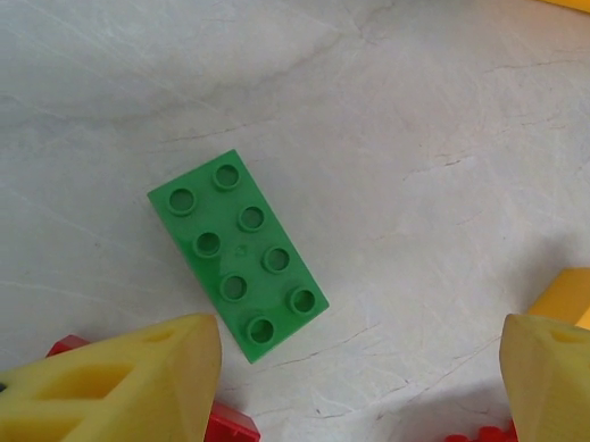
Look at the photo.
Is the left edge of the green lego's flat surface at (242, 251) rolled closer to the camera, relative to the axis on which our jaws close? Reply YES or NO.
YES
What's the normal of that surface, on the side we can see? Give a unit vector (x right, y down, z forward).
[0.24, -0.10, -0.97]
